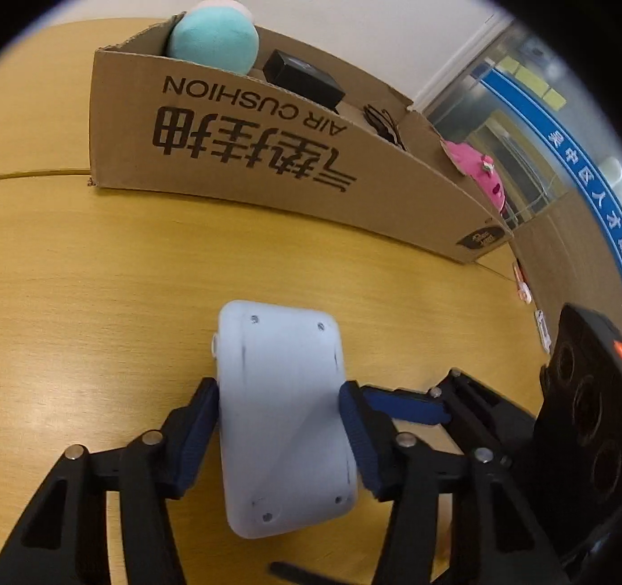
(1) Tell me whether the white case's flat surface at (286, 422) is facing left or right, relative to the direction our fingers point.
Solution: Right
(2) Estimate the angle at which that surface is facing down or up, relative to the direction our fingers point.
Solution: 39 degrees up
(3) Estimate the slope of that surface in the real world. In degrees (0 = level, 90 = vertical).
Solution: 5 degrees
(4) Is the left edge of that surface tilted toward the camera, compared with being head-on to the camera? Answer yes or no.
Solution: Yes
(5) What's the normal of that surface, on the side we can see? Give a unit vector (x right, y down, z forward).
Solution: x=0.44, y=-0.43, z=-0.79
